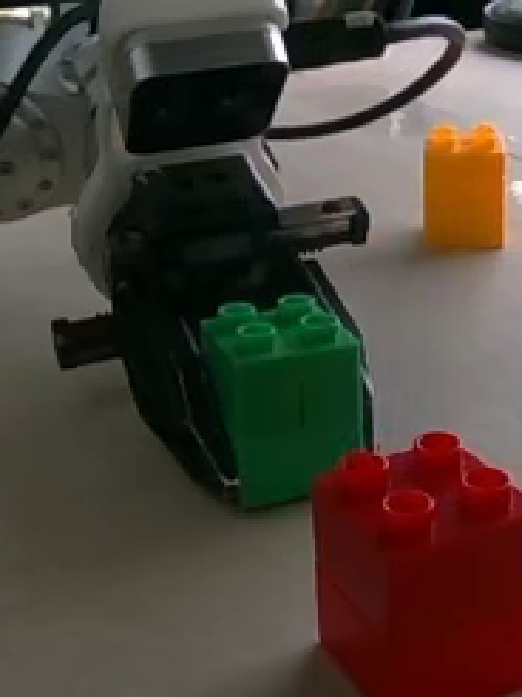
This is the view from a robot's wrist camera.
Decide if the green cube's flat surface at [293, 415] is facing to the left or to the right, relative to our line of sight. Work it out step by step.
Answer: Normal (right, down, forward): x=0.27, y=0.33, z=-0.90
Result: To the right.
